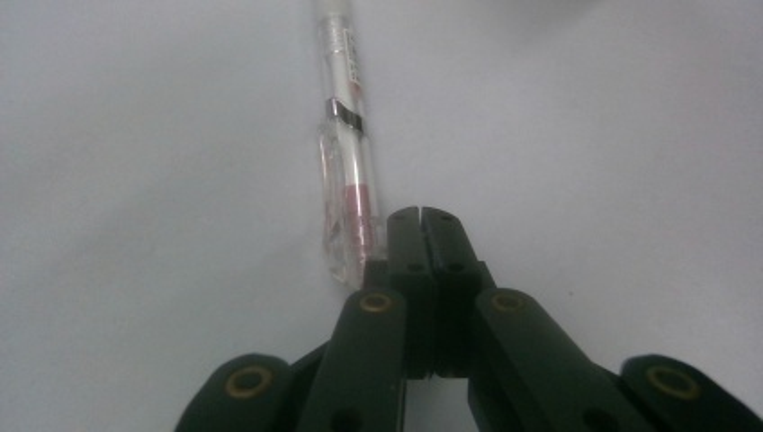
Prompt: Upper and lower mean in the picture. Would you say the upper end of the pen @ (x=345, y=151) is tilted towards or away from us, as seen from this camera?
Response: Away.

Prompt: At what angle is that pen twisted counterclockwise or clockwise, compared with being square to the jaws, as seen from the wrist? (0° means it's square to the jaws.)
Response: CCW by 6°.

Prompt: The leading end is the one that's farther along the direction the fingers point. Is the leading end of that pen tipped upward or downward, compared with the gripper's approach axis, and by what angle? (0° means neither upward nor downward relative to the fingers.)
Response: Up by 54°.

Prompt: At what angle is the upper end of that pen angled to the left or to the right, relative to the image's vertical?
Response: Left by 3°.

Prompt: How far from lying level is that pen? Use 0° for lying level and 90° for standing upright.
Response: 1°.

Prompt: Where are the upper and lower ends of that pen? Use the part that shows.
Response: (x=336, y=0) and (x=353, y=287)

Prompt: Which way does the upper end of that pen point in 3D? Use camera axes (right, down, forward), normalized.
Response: x=-0.08, y=-0.95, z=0.31

